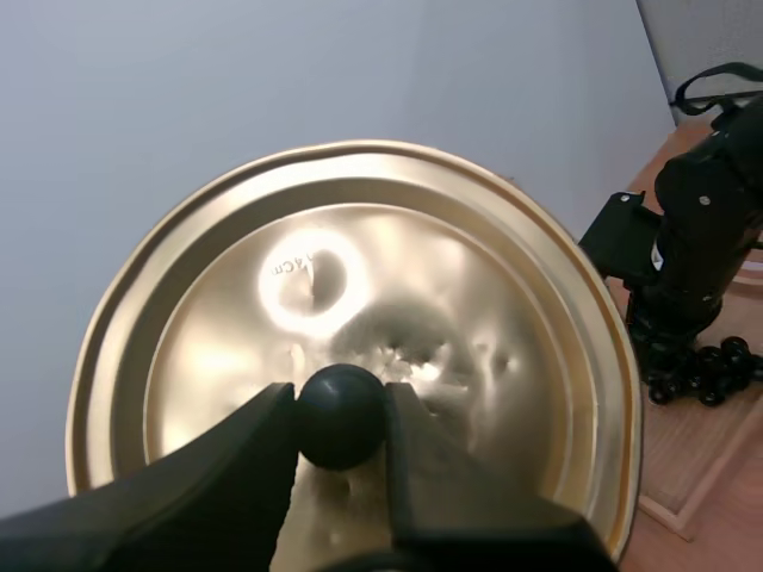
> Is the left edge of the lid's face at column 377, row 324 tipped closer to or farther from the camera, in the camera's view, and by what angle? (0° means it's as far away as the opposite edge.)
farther by 6 degrees
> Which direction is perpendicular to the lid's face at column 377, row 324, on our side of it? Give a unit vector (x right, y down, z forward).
(-0.10, -0.17, -0.98)
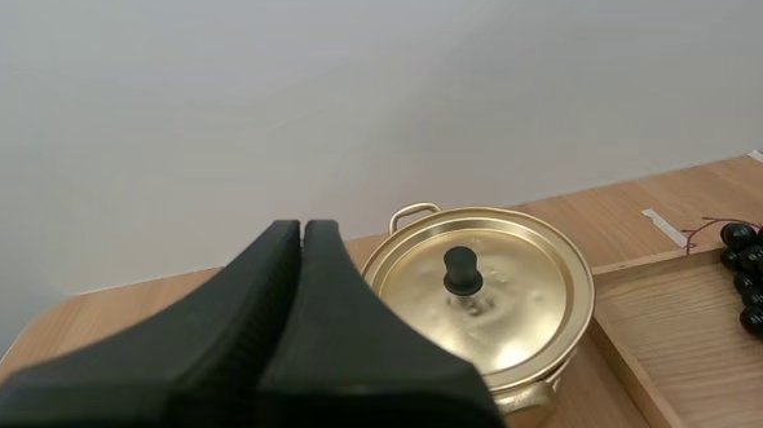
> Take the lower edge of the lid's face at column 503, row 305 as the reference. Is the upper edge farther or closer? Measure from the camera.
farther
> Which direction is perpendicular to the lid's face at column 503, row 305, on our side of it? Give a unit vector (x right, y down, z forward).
(-0.18, -0.82, -0.55)
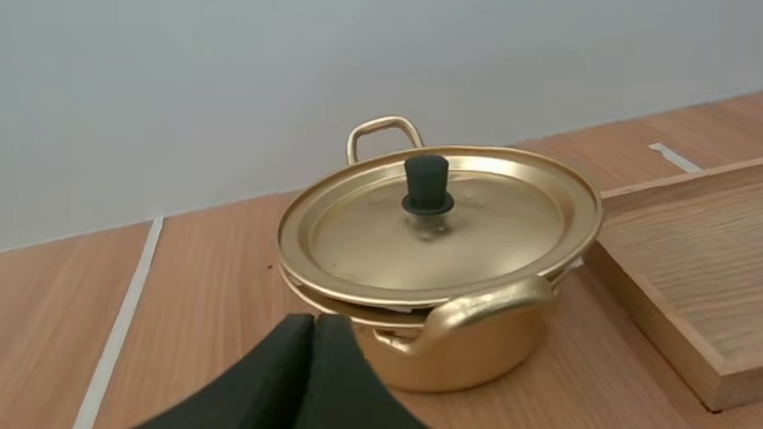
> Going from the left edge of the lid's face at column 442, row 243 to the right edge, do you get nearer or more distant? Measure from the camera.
nearer
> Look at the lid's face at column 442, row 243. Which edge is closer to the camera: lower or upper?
lower
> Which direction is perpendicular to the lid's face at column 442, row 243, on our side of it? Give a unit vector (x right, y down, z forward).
(-0.15, -0.85, -0.50)
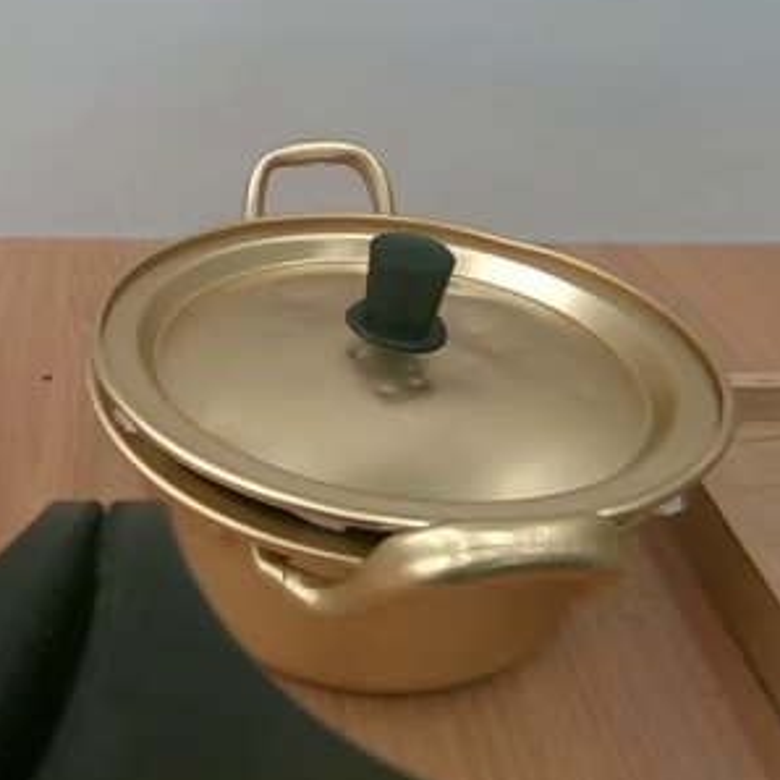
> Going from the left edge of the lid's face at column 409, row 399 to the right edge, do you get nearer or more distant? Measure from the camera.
more distant
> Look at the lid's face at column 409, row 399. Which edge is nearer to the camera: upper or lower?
lower
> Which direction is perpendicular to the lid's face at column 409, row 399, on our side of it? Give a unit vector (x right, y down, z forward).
(0.11, -0.83, -0.55)
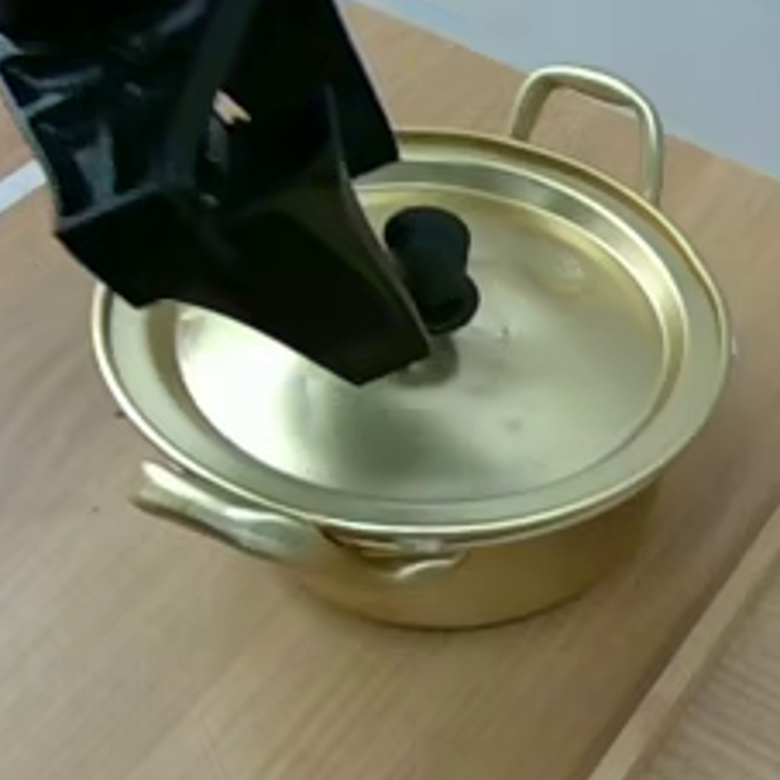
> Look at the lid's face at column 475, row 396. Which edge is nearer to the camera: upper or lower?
lower
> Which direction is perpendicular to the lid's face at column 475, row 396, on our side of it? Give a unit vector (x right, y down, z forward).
(-0.10, -0.72, -0.68)
